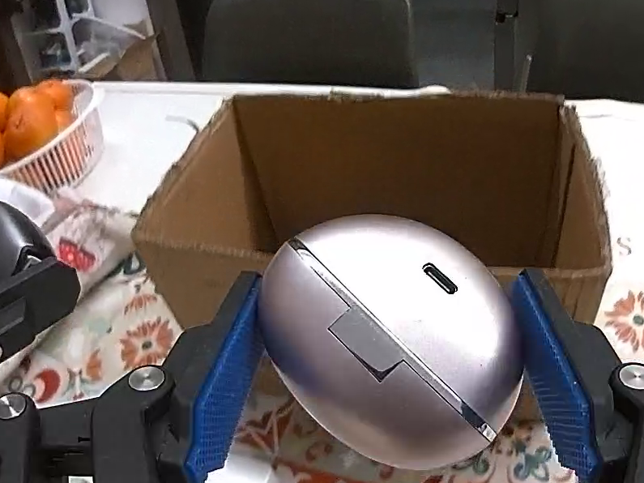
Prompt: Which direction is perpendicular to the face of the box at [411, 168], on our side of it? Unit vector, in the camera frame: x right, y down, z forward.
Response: [-0.26, 0.69, -0.67]

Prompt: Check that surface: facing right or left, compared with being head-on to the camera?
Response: left

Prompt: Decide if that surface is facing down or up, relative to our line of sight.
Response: down

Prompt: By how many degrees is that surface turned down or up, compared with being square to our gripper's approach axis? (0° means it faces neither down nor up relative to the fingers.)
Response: down by 19°

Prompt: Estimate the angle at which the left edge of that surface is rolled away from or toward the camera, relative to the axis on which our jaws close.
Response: away by 9°

